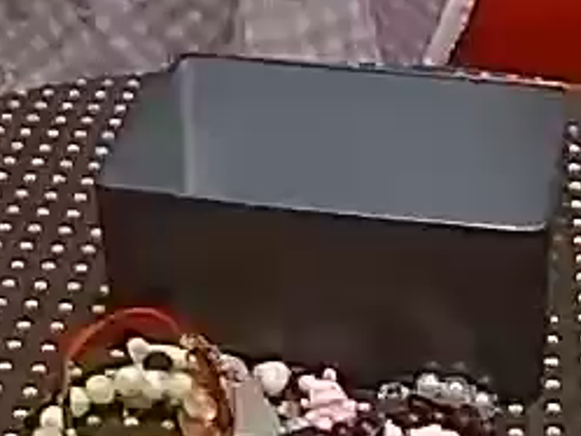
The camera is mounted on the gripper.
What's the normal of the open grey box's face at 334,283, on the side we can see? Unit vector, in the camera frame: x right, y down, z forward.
x=-0.26, y=0.53, z=-0.81

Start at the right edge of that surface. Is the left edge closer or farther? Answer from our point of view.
Farther.

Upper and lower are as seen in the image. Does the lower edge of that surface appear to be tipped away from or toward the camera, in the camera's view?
Away.

